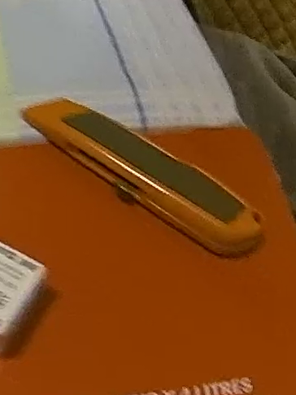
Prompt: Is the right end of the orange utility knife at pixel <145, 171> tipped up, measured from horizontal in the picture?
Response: No

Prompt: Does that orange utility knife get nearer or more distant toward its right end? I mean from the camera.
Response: Nearer

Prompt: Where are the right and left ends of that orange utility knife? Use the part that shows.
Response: <256, 248> and <27, 101>

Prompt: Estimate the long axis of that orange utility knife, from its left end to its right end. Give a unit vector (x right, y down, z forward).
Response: [0.84, 0.51, -0.18]

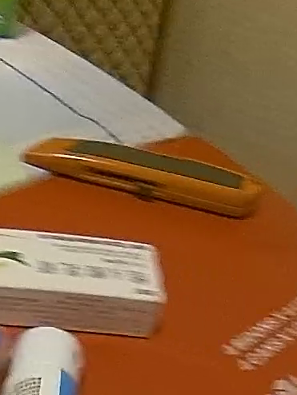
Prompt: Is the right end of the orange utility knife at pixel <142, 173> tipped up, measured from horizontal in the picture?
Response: No

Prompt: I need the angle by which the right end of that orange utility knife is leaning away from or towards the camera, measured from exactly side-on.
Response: Away by 6°

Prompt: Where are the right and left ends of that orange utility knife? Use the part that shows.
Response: <260, 203> and <23, 150>

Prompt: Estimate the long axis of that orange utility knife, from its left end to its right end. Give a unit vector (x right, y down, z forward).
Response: [0.97, 0.21, 0.12]

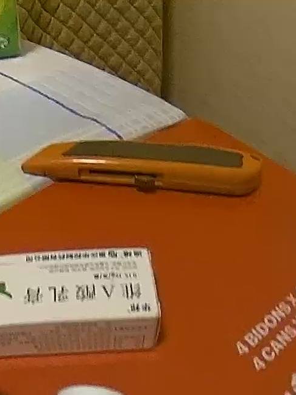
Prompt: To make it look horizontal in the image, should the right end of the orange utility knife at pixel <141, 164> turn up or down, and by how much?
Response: Turn it up by 4°

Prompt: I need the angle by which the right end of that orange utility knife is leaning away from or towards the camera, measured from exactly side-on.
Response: Away by 1°

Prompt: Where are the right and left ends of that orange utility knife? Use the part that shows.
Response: <260, 179> and <22, 161>

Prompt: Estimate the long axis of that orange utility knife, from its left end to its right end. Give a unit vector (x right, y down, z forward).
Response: [1.00, 0.07, 0.03]

